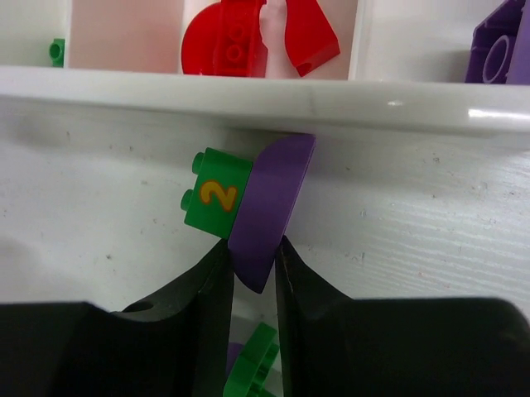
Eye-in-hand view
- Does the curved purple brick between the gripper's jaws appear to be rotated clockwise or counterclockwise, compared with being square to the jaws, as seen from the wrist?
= Clockwise
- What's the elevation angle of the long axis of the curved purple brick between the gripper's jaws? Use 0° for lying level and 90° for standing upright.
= 1 deg
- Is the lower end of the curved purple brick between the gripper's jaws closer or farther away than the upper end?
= Farther away
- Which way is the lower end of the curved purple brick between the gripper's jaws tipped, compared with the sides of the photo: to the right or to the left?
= To the left
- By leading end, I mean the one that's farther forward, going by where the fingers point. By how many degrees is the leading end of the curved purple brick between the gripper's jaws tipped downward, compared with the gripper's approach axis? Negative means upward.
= -49
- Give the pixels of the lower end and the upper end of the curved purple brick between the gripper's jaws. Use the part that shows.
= 240,286 and 293,129
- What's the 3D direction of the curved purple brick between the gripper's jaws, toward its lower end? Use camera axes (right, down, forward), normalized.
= [-0.31, 0.94, 0.15]
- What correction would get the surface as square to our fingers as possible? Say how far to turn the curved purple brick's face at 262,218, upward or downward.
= Turn it downward by 42 deg
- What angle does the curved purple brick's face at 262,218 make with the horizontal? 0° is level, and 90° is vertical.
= 11 deg
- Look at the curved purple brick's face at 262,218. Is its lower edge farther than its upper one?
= Yes
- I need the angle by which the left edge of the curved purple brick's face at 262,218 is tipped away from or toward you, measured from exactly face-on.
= Away from me by 5 deg
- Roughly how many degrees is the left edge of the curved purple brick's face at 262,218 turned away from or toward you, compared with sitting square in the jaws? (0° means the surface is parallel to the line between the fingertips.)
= Away from me by 4 deg
